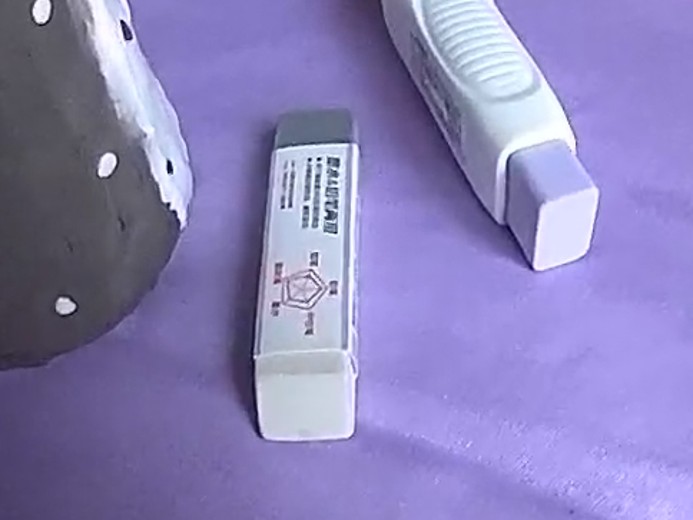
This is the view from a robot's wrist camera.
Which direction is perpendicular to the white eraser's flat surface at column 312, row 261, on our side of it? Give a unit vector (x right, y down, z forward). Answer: [-0.16, -0.56, -0.81]
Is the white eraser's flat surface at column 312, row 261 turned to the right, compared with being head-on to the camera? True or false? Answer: False.
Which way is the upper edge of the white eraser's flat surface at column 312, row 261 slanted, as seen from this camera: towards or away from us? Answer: Away.
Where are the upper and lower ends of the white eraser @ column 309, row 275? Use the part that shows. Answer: column 314, row 109 and column 306, row 441
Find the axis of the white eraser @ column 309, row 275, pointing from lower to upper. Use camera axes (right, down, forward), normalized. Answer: [0.00, -0.84, 0.54]
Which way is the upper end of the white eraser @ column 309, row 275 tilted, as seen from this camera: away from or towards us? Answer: Away.
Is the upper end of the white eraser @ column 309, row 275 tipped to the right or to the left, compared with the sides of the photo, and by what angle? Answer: Right by 1°.
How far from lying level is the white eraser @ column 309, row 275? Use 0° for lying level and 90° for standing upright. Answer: 1°.
